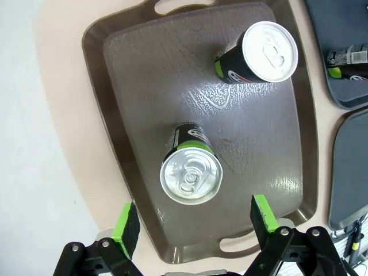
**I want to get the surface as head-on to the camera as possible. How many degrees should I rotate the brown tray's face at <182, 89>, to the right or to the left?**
turn it left by 3 degrees

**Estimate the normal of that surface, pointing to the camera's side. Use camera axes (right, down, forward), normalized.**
(0.05, 0.24, -0.97)

